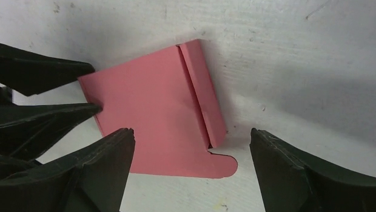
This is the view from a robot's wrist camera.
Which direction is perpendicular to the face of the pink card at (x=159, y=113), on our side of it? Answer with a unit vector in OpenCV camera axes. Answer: (-0.50, 0.39, -0.78)
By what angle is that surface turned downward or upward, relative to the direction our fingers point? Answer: 27° upward.
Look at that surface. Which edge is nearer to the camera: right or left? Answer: The right edge.
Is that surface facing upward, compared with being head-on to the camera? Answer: No.
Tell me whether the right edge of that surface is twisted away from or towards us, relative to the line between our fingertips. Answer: Towards us.
